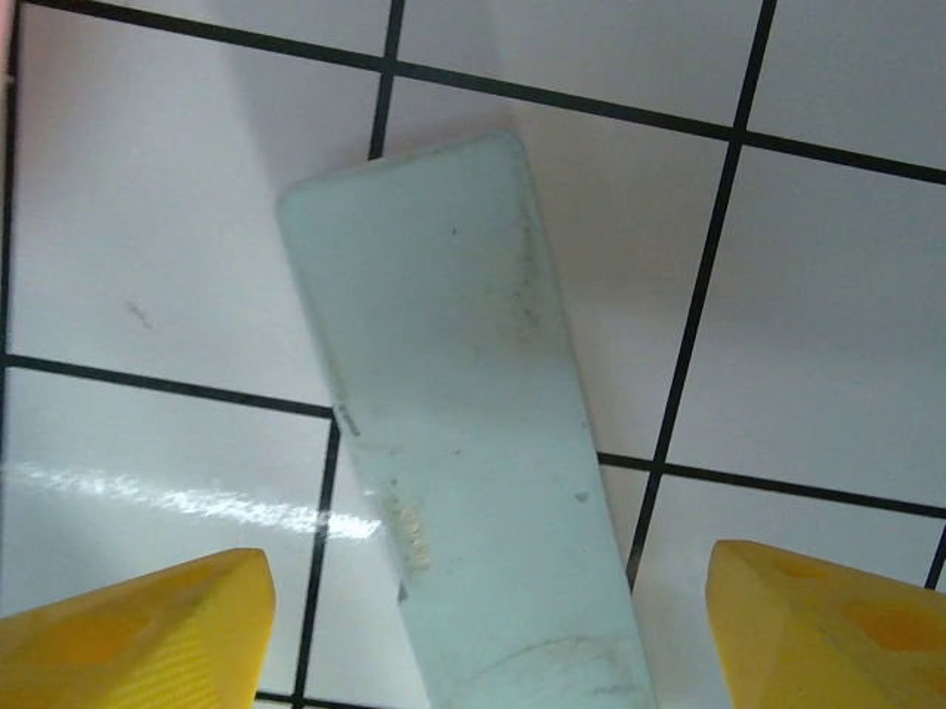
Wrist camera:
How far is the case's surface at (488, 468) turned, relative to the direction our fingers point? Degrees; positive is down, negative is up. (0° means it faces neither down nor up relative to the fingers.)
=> -13
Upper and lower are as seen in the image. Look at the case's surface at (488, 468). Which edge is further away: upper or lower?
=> Lower
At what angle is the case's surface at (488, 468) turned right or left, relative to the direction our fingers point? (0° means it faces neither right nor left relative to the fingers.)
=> Right by 1 degree
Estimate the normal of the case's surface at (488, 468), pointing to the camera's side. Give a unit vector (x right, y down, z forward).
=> [0.00, 0.23, -0.97]
